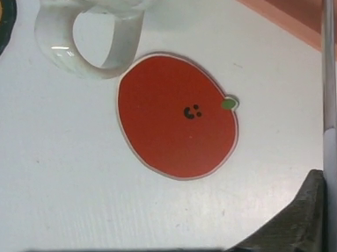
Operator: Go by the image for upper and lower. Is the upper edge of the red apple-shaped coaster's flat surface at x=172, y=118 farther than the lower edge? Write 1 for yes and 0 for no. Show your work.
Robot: Normal (right, down, forward): [-0.48, 0.22, -0.85]
Result: 0
